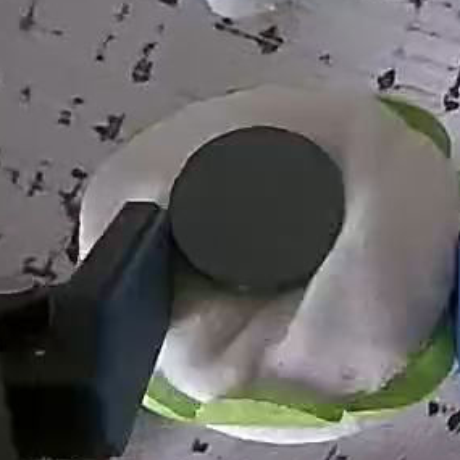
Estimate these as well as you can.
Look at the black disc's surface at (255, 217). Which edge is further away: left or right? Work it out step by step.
Normal (right, down, forward): [-0.21, -0.37, -0.90]
Result: Left.
